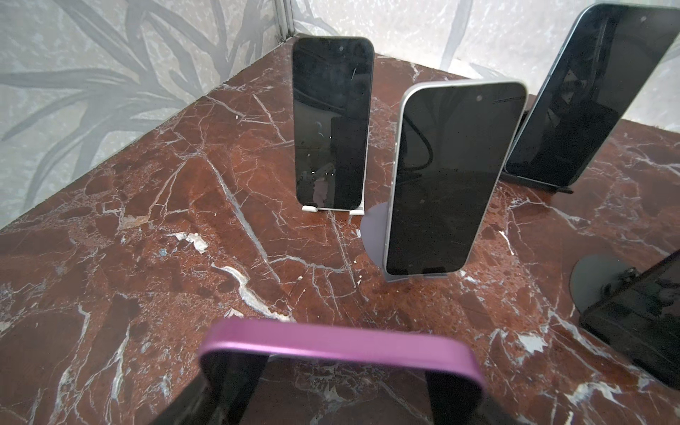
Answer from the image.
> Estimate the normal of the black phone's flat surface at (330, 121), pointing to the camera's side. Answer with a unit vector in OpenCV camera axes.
x=-0.05, y=0.45, z=-0.89
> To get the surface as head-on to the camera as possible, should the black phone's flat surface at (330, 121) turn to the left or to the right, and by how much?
Turn it 5° right
